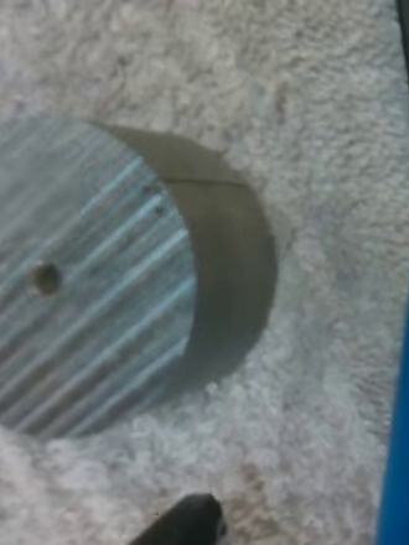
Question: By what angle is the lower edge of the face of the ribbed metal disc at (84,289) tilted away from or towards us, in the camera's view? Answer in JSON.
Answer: {"direction": "away", "degrees": 5}

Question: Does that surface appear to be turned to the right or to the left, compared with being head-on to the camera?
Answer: left

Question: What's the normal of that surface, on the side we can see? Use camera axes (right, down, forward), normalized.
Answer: x=-0.47, y=0.05, z=-0.88

